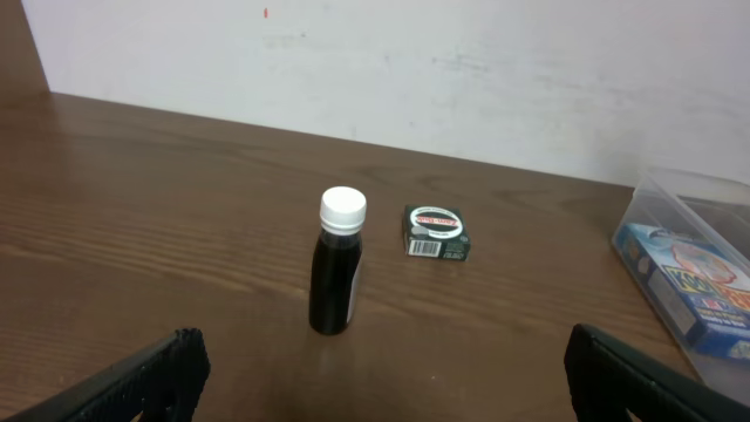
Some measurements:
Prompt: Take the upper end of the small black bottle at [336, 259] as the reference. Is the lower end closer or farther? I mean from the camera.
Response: Farther.

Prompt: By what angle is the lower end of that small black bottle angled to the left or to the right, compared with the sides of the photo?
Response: Left by 8°.

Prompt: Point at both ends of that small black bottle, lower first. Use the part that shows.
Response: [325, 334] and [347, 187]

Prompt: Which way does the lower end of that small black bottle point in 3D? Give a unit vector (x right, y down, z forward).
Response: (-0.17, 0.89, 0.43)

